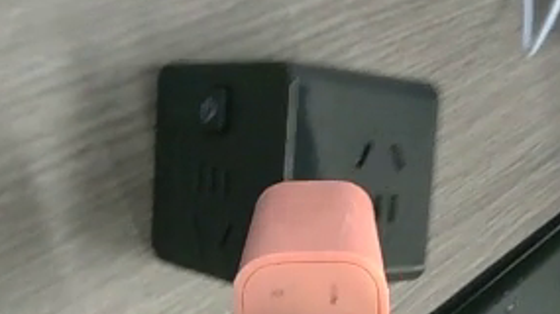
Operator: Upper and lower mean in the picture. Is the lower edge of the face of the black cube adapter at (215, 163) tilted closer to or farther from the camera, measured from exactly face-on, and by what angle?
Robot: 3° closer
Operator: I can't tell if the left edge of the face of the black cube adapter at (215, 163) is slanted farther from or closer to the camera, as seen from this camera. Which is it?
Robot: Farther
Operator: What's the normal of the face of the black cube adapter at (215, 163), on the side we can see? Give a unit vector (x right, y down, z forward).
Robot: [-0.75, -0.04, -0.66]
